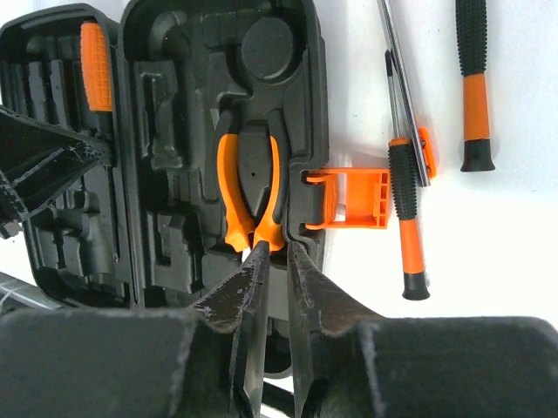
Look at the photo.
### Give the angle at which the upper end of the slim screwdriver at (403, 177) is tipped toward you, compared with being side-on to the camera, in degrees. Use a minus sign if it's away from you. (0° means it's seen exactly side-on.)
3

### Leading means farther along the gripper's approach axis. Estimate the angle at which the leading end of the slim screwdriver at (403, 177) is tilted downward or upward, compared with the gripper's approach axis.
43° upward

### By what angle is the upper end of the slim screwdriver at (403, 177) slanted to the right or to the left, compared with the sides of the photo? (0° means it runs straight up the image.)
7° to the left

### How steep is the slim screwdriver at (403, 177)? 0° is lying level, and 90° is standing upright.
2°

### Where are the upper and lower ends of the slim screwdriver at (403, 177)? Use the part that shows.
(387, 50) and (417, 300)

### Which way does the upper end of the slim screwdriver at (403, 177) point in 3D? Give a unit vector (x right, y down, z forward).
[-0.15, -0.98, -0.09]

